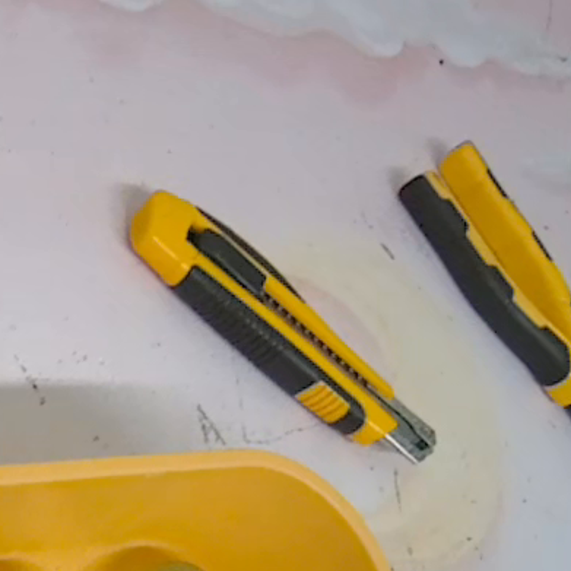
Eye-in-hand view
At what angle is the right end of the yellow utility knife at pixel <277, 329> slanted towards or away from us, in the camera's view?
Away by 19°
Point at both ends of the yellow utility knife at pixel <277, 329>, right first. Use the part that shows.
<420, 462> and <143, 204>
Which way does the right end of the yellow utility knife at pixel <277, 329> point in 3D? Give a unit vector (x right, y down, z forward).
x=0.69, y=0.66, z=0.29
